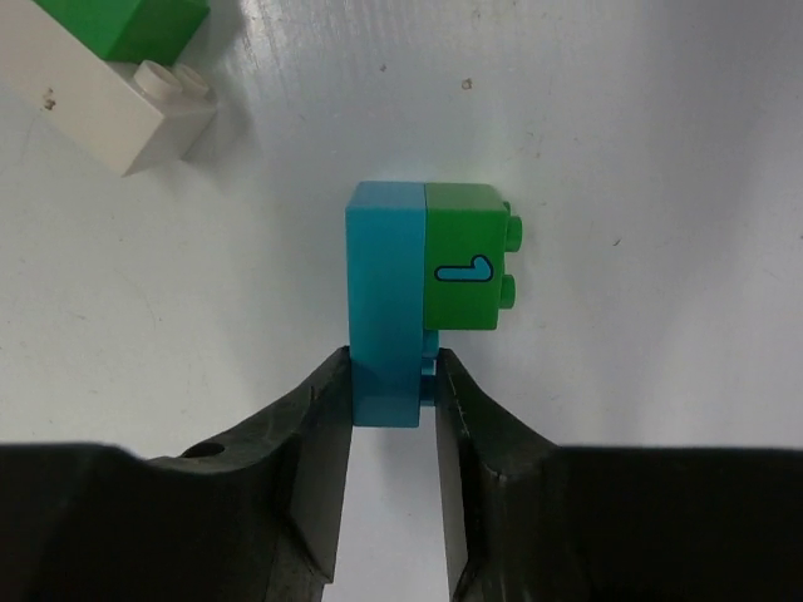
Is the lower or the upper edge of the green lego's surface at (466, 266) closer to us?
upper
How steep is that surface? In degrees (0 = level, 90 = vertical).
5°
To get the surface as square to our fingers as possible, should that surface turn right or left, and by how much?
turn it 5° left
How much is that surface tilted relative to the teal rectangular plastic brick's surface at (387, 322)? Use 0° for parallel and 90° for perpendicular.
4°
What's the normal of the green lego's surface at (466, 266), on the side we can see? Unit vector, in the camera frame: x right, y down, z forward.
x=0.05, y=0.41, z=-0.91
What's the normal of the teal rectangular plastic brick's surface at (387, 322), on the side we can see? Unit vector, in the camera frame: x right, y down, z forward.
x=-0.02, y=0.42, z=-0.91
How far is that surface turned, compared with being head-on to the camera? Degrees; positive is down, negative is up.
28
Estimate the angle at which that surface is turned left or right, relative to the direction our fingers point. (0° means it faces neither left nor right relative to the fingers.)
1° right
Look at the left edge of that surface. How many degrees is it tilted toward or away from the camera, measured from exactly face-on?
3° away
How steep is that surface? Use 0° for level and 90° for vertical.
1°
